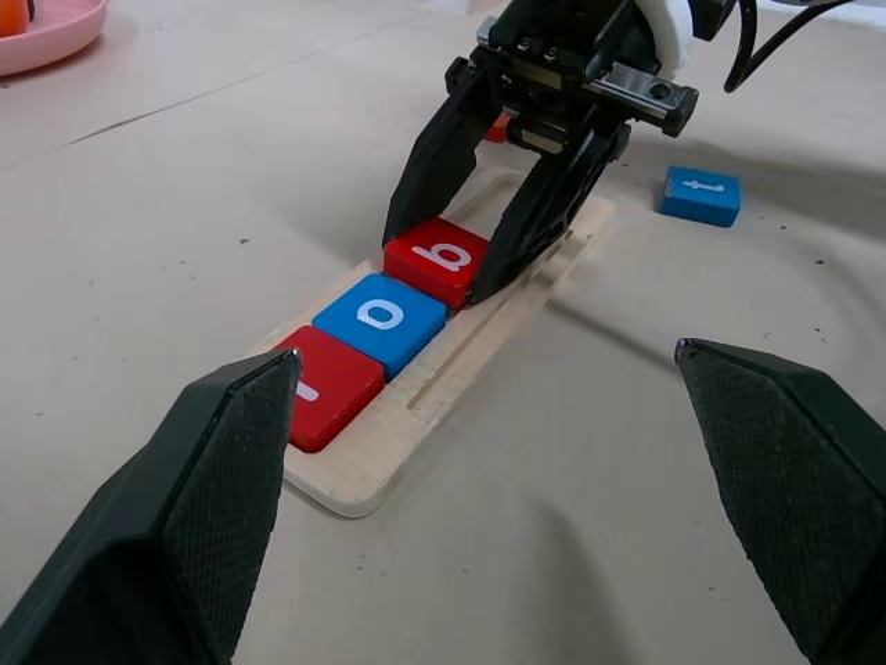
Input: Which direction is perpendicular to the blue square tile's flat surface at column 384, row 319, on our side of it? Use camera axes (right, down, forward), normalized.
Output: (0.05, -0.72, -0.69)
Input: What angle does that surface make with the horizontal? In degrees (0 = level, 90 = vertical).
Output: 1 degree
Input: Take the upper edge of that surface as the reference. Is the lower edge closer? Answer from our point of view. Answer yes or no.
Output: Yes
